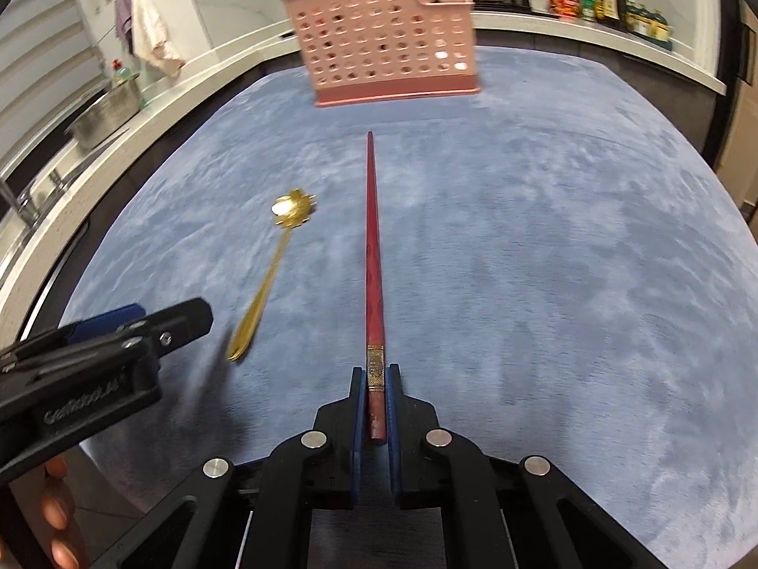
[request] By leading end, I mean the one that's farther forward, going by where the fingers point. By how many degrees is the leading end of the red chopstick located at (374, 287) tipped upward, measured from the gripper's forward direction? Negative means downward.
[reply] 39
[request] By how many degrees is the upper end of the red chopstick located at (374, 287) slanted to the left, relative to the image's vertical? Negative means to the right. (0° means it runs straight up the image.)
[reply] 1
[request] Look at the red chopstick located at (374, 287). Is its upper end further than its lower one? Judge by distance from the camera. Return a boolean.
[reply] True
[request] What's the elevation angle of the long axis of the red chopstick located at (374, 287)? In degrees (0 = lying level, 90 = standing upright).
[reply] 2°.
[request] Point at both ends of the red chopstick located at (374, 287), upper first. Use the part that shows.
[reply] (370, 131) and (378, 444)
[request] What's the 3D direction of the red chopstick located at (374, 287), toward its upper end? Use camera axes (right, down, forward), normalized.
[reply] (-0.03, -0.78, 0.63)
